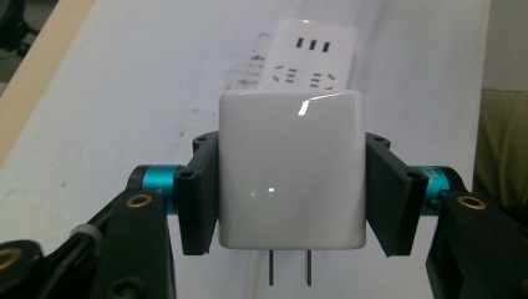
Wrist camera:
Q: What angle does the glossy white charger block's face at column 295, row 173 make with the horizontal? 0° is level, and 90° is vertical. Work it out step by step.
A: Normal (right, down, forward): [-0.03, -0.02, -1.00]
Up: [-0.13, -0.31, -0.94]
Result: 18 deg
